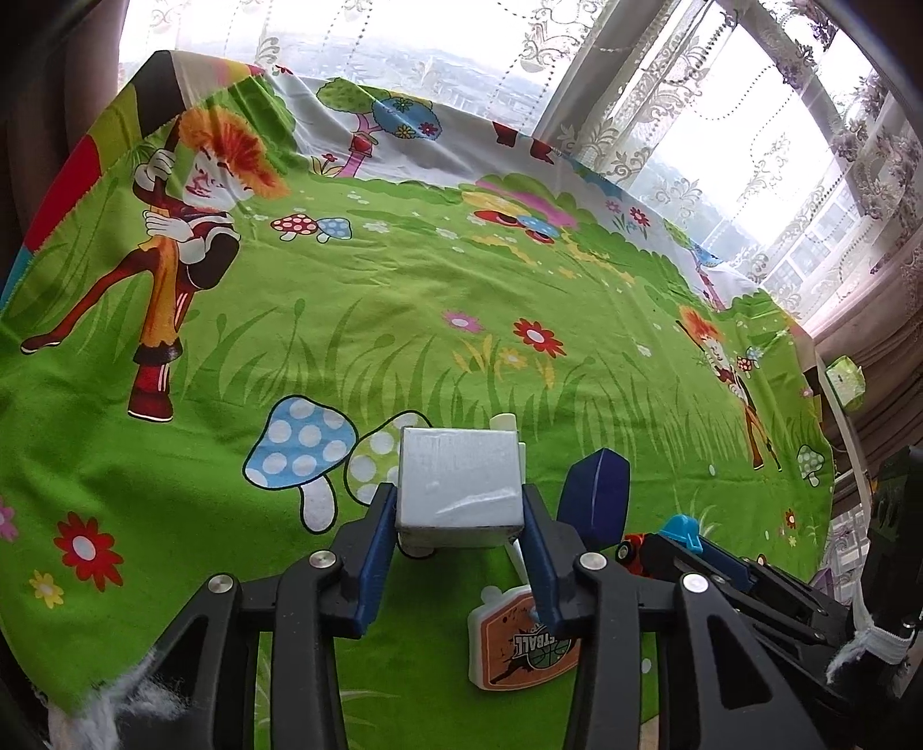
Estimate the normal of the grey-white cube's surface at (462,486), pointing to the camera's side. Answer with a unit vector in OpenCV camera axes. (0.05, -0.60, -0.80)
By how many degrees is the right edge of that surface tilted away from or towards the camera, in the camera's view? Away from the camera by 3 degrees
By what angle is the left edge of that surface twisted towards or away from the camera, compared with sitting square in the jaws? Towards the camera by 1 degree
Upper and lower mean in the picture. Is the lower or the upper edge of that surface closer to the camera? The lower edge
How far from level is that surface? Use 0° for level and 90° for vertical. 18 degrees
